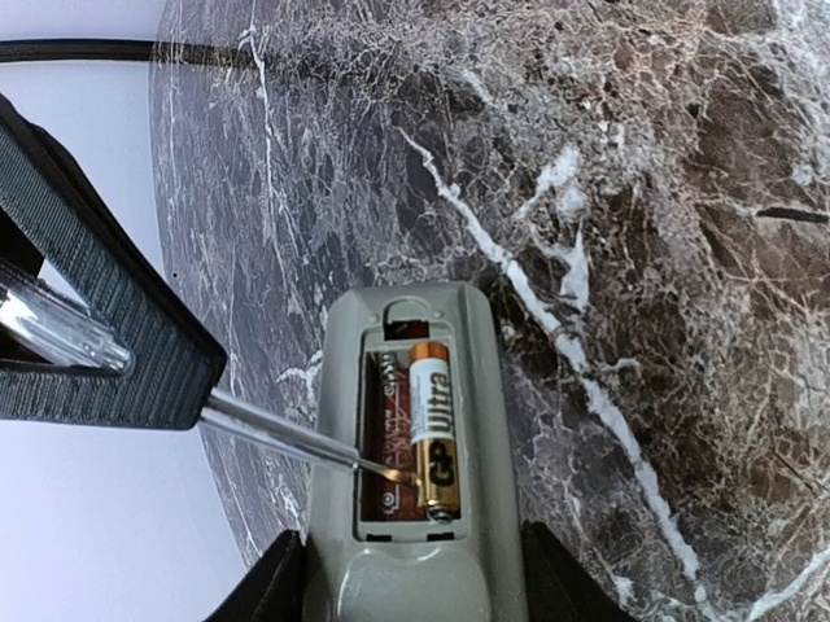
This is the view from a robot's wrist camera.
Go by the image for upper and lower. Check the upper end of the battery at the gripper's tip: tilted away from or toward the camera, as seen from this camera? away
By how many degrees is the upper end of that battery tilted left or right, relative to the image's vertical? 4° left
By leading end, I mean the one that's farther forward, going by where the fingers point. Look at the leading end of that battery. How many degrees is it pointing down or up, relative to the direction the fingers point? 28° up
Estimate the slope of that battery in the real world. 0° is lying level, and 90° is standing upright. 29°
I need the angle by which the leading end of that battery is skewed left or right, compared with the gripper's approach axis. 2° left
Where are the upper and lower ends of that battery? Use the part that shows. (427, 342) and (440, 522)
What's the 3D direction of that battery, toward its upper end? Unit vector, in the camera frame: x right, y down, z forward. [-0.05, -0.78, 0.62]
